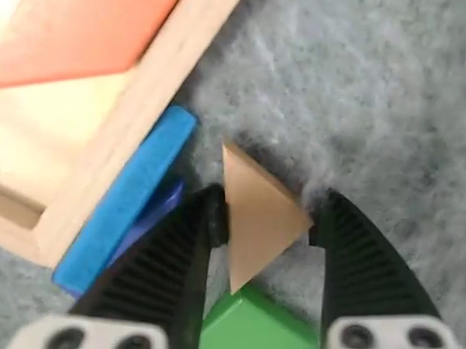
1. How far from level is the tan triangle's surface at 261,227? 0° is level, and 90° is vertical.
1 degree
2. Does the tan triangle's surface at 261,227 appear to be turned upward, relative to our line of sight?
no
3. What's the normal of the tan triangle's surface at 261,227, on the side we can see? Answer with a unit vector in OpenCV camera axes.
[-0.04, 0.45, -0.89]
